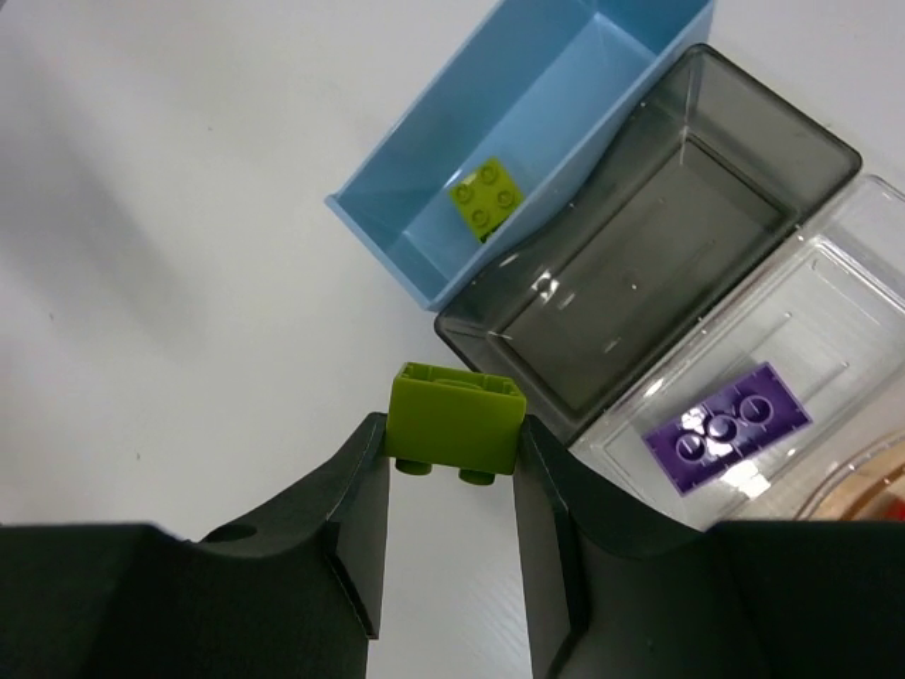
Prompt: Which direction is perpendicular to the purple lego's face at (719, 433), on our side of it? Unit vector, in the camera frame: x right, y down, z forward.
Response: [-0.29, -0.10, -0.95]

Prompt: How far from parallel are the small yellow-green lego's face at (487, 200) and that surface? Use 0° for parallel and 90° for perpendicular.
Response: 4 degrees.

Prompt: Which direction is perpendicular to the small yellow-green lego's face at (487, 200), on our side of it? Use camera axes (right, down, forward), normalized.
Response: [-0.33, -0.04, -0.94]

